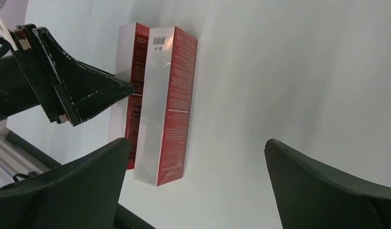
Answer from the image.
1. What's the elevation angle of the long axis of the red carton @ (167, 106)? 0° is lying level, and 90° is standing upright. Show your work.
Ends: upper (174, 26); lower (160, 185)
Axis, lower to upper (right, down, forward): [0.09, -1.00, 0.00]
Up: [-0.50, -0.05, -0.87]
Result: 0°
